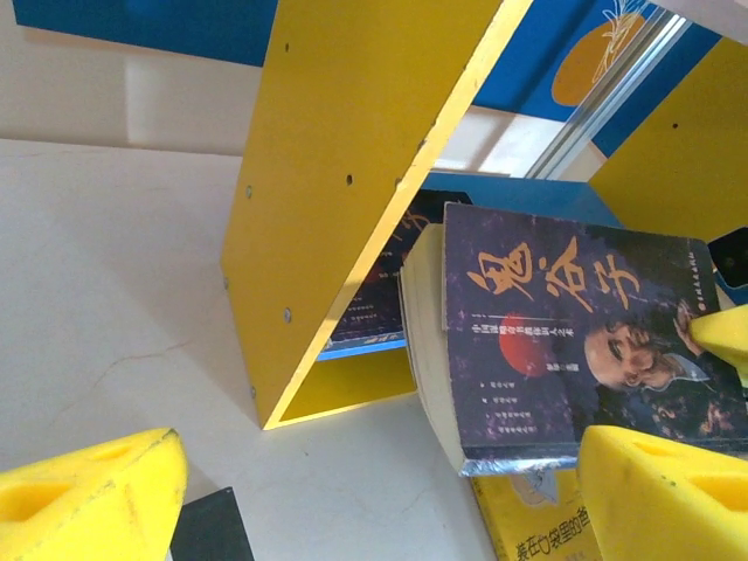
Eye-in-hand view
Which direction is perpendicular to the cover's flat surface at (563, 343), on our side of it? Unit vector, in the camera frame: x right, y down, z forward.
x=0.28, y=-0.32, z=-0.91
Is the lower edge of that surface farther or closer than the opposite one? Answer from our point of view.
Closer
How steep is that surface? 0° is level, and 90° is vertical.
20°
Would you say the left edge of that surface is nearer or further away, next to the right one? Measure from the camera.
Nearer
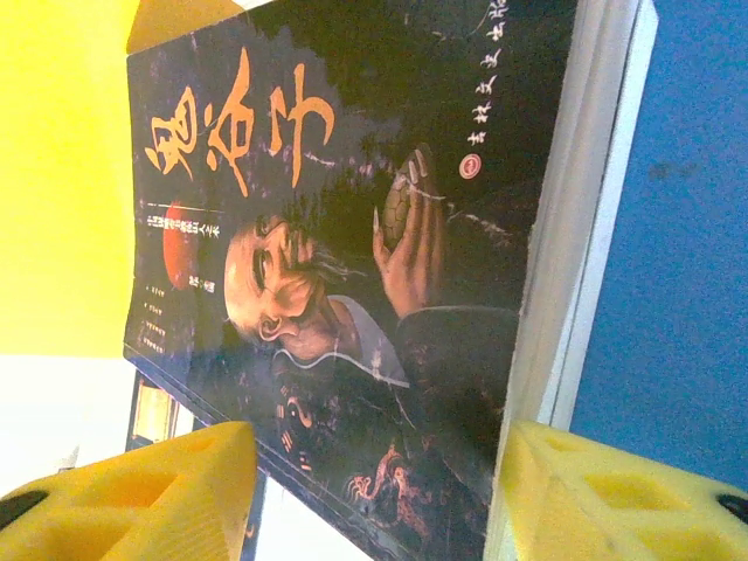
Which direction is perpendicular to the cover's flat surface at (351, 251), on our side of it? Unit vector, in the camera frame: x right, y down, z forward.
x=-0.70, y=0.00, z=-0.72
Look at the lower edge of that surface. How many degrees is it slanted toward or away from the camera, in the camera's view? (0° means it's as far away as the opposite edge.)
4° toward the camera
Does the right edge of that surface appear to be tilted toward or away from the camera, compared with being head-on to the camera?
Toward the camera
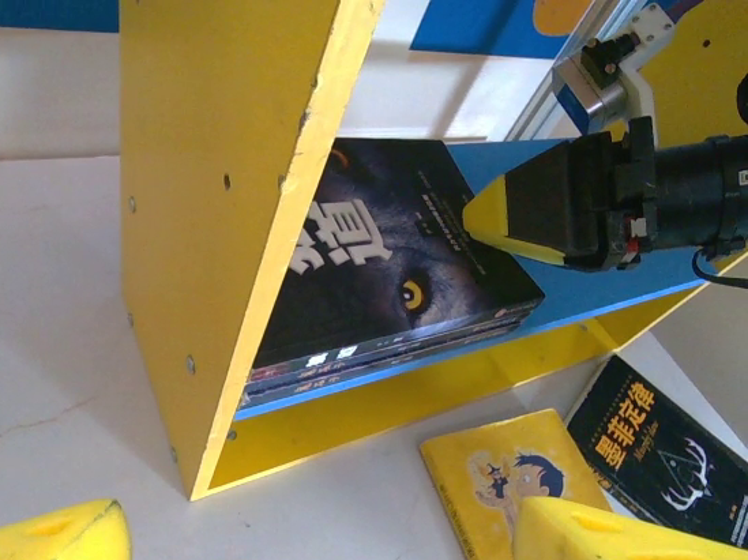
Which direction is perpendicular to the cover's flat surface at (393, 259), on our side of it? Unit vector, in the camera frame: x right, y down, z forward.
x=0.39, y=-0.56, z=-0.73
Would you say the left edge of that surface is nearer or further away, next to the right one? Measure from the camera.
Nearer
